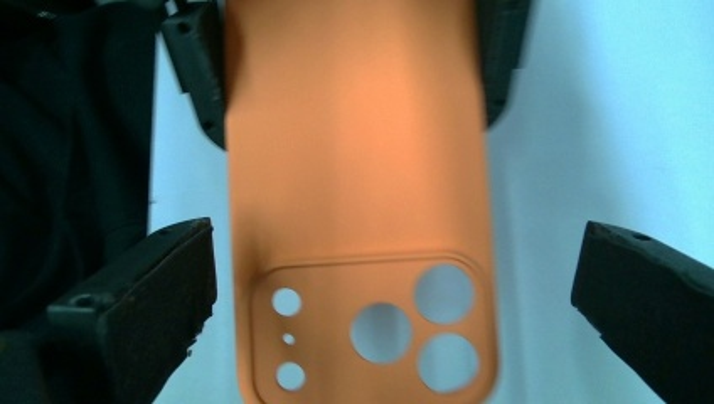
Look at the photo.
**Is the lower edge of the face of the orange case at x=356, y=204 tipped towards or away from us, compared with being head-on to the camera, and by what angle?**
4° towards

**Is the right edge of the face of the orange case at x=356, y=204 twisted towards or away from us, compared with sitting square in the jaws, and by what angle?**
0°

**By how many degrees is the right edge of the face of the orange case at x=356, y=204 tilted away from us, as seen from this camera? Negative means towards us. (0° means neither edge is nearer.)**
1

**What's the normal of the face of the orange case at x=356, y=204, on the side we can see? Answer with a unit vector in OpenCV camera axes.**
[0.01, -0.09, -1.00]

